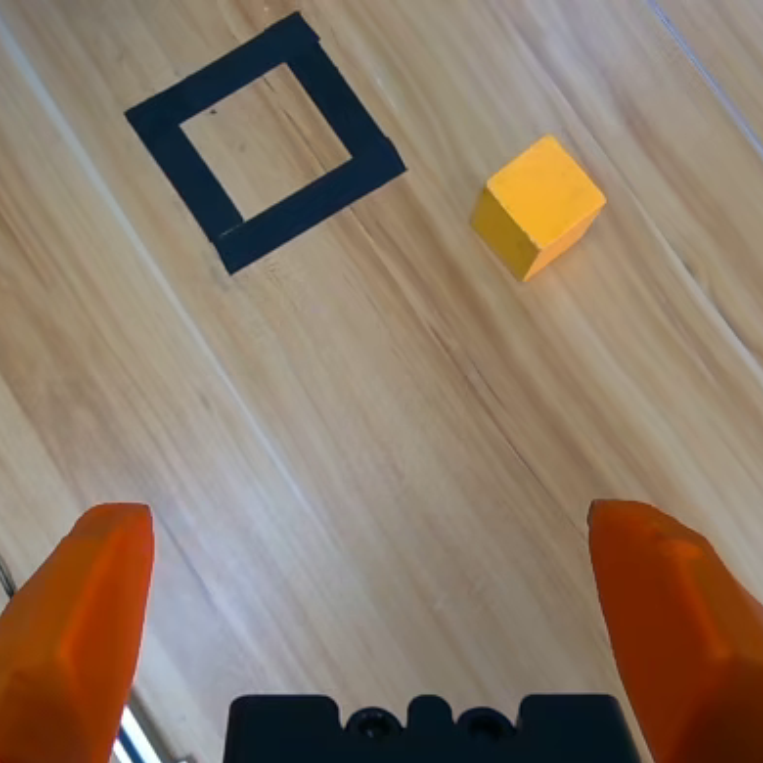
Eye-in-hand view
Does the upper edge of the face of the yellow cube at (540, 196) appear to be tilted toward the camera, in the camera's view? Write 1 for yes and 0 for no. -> 0
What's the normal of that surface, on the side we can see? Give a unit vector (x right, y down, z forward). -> (0.04, -0.23, -0.97)
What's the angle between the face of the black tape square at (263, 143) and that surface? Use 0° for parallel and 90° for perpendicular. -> 1 degree
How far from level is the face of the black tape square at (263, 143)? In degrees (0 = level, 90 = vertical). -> 0 degrees
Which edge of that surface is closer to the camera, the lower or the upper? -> lower
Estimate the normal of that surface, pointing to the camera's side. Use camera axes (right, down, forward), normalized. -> (0.04, -0.24, -0.97)
